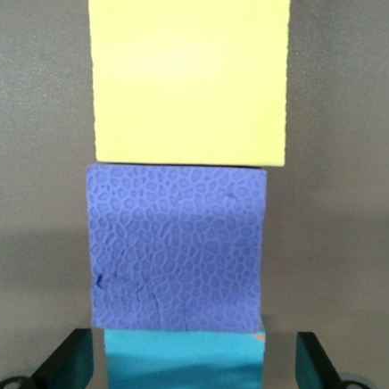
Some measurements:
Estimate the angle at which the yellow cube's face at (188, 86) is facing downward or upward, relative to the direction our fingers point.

Downward by 8 deg.

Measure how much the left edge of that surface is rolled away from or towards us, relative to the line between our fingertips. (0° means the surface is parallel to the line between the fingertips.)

Away from us by 1 deg.

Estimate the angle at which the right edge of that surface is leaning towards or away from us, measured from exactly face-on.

Towards us by 6 deg.

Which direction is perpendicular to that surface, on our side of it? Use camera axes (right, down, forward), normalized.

(-0.08, 0.17, -0.98)

